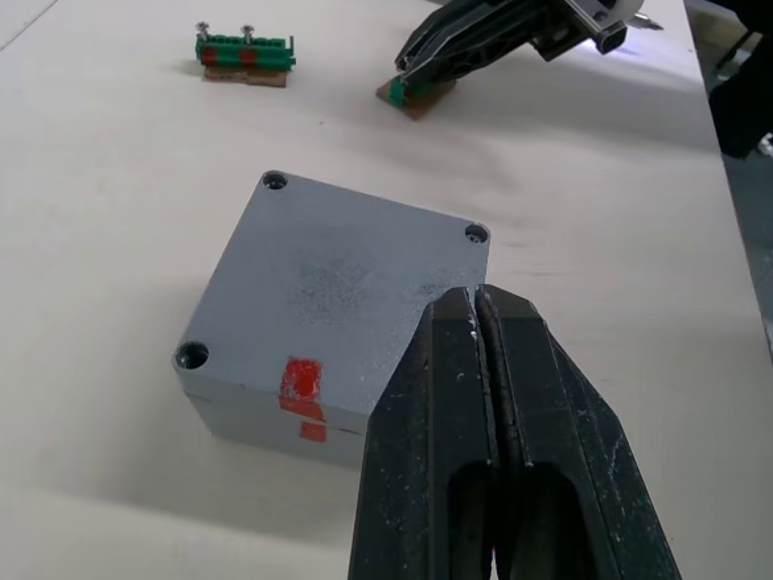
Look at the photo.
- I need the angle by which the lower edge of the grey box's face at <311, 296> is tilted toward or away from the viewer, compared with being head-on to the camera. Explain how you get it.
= Normal (right, down, forward): [0.12, -0.53, -0.84]
Result: Toward the viewer by 31°
